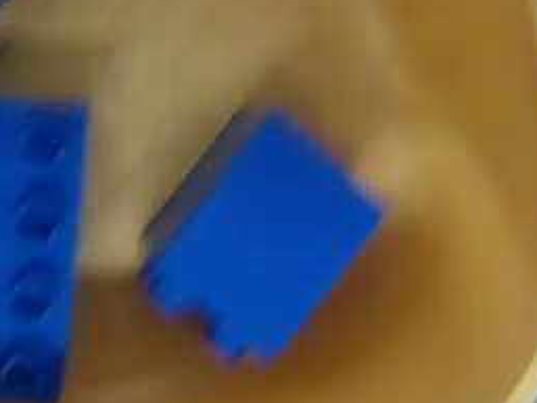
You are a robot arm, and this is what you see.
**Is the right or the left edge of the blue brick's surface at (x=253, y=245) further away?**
Right.

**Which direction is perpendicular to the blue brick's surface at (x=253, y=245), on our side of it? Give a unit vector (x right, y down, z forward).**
(0.27, 0.04, -0.96)

